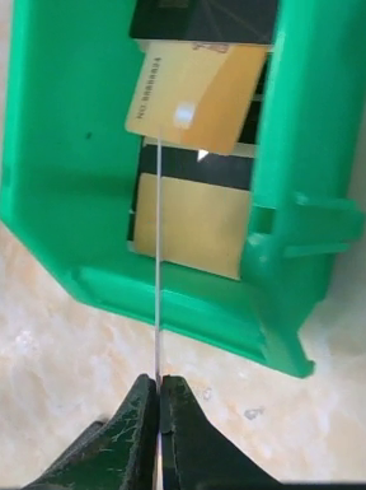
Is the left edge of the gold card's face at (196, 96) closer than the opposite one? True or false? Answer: false
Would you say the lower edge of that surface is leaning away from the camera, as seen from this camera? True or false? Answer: false
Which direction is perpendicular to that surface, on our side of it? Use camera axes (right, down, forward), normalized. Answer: x=-0.55, y=-0.09, z=-0.83
